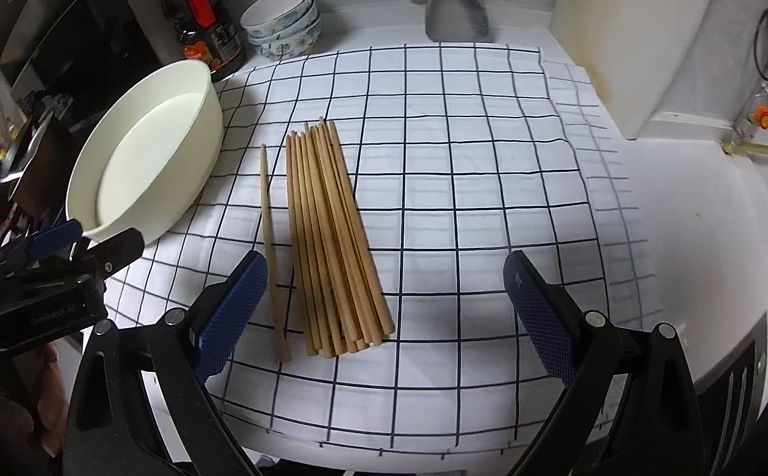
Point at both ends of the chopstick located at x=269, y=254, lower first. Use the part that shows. x=286, y=362 and x=264, y=144
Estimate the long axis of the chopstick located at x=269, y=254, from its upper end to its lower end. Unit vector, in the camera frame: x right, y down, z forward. [0.25, 0.90, -0.36]
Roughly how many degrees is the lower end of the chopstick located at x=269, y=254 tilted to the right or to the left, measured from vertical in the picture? 6 degrees right
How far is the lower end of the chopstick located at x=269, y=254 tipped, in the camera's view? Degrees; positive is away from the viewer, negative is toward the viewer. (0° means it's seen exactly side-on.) -25
